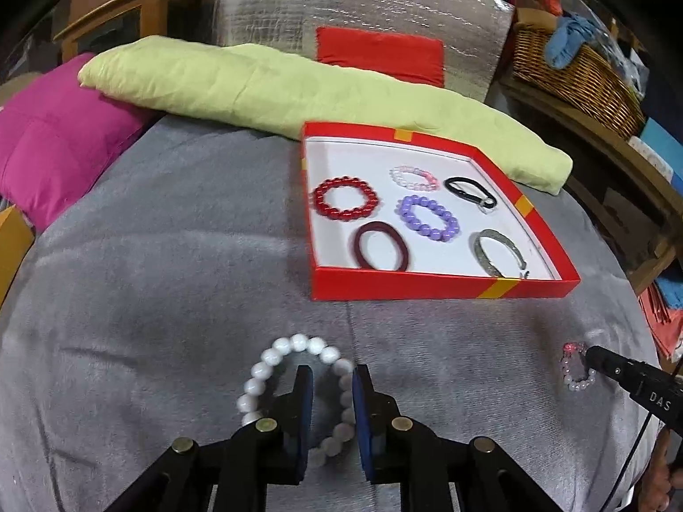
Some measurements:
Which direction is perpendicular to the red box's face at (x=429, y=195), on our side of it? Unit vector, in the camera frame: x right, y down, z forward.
x=0.14, y=-0.70, z=-0.70
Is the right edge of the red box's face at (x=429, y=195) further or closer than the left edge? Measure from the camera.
Further.
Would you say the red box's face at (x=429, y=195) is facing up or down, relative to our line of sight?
Up.
